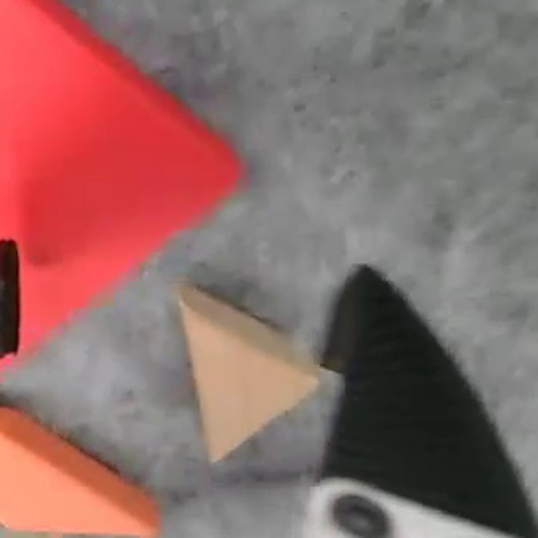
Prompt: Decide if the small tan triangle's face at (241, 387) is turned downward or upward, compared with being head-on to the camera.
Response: downward

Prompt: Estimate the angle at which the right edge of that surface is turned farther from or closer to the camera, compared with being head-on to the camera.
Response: 10 deg farther from the camera

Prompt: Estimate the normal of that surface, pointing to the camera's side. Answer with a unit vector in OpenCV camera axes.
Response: (0.15, 0.67, -0.73)

